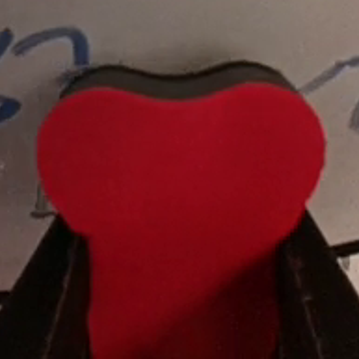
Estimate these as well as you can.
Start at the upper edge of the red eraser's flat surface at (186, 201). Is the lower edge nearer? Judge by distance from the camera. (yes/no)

no

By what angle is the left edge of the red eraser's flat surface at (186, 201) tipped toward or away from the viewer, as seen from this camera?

toward the viewer by 3°

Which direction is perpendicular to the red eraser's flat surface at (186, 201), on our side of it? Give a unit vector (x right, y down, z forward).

x=0.04, y=0.41, z=-0.91

